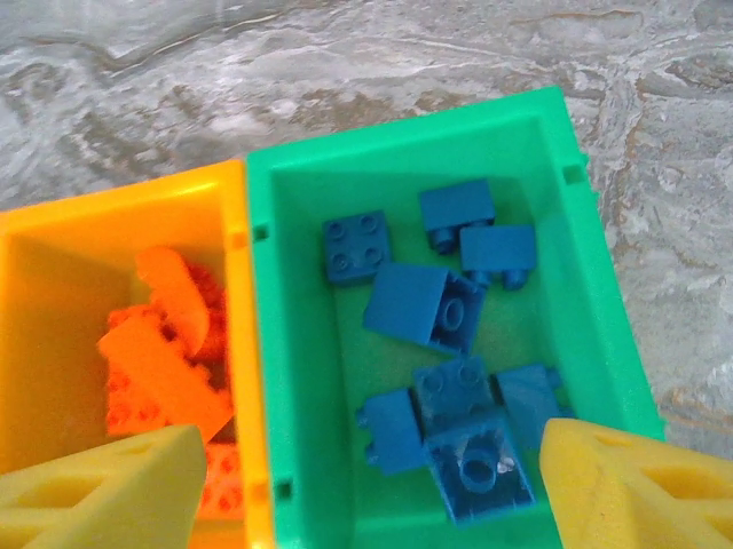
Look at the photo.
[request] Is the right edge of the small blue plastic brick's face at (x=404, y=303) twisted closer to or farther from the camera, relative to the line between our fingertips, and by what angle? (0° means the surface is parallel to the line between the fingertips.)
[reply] Closer to the camera by 34 degrees
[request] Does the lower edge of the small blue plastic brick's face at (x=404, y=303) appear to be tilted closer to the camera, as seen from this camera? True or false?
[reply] True
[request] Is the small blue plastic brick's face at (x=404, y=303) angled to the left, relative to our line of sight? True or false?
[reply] True
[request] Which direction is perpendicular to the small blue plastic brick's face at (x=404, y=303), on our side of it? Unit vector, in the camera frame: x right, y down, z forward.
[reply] [-0.57, -0.35, -0.74]
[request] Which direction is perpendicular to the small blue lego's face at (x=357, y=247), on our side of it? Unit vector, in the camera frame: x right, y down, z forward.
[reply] [-0.19, -0.14, -0.97]
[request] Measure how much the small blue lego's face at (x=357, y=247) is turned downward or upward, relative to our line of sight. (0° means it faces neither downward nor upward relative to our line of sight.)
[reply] Upward by 12 degrees
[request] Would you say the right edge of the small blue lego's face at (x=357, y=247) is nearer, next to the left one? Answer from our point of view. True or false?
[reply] True
